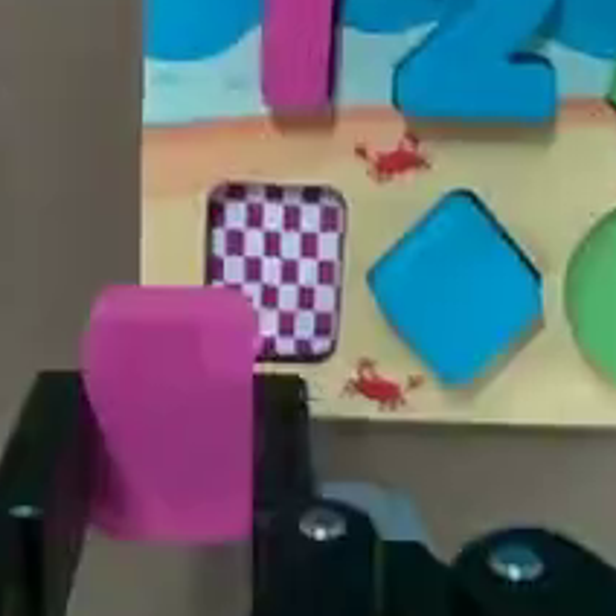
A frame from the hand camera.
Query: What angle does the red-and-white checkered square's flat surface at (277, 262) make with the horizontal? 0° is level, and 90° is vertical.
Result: 1°
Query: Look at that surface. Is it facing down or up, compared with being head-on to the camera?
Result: down
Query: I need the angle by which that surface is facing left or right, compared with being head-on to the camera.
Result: right by 1°
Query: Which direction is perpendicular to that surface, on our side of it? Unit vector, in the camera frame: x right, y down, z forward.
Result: [0.04, 0.38, -0.92]
